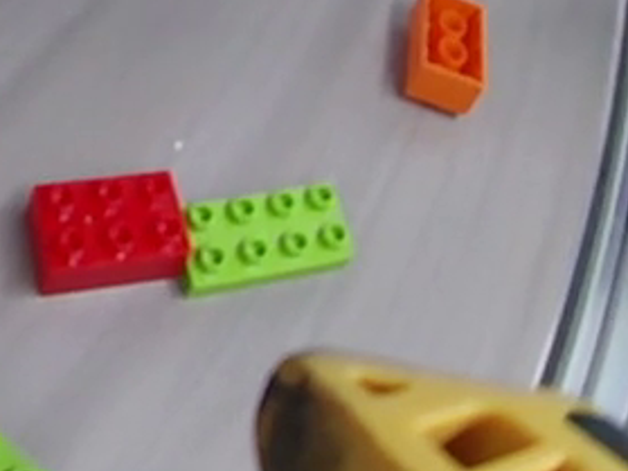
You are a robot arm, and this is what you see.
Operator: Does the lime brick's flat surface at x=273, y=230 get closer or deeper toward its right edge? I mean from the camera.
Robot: Deeper.
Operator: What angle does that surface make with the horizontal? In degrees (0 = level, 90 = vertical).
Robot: 1 degree.
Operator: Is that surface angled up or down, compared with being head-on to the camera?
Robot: Up.
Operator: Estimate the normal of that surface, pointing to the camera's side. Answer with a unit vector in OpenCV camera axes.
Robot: [0.38, -0.45, -0.81]
